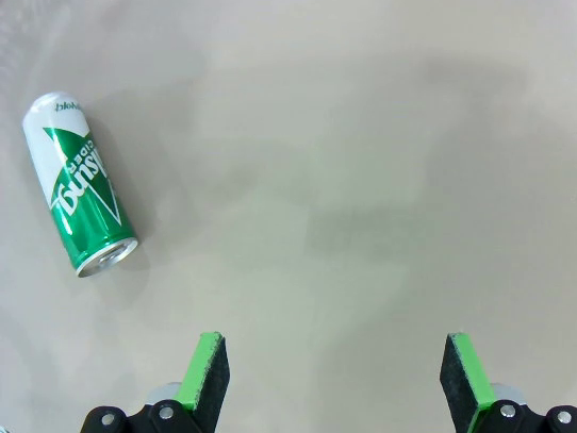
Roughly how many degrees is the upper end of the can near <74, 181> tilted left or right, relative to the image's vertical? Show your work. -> Ends: upper <44, 95>; lower <112, 264>
Result: 22 degrees left
